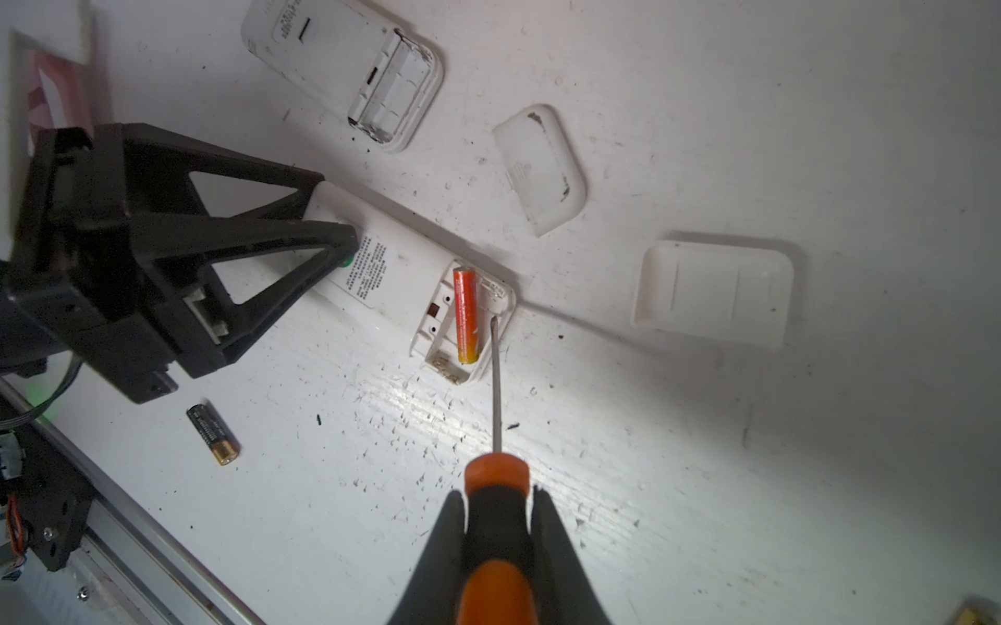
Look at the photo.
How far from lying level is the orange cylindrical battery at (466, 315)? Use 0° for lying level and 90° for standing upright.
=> 13 degrees.
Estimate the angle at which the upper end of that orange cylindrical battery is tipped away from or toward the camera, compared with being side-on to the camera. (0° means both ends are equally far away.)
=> Toward the camera by 14 degrees.
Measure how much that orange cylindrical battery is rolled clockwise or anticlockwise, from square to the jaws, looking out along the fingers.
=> Anticlockwise by 2 degrees.
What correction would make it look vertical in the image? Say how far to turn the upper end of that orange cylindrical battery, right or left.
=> Turn it right by 3 degrees.
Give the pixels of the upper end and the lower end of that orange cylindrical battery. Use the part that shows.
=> (464, 266) and (468, 363)
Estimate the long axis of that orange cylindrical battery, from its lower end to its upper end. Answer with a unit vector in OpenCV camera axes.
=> (-0.03, -0.97, -0.24)
